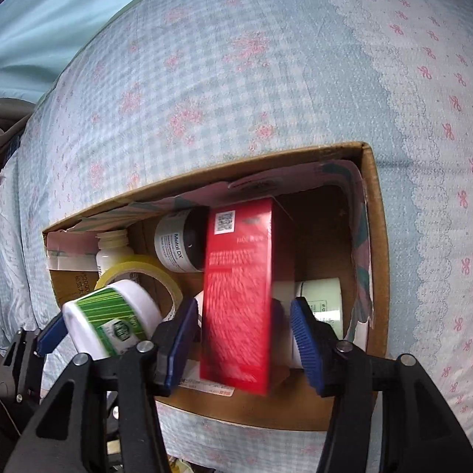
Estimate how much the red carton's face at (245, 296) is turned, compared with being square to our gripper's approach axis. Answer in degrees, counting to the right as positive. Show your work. Normal (right, down, forward): x=-0.41, y=-0.20, z=-0.89
Fingers: x=0.02, y=-0.22, z=0.97
Result: -25
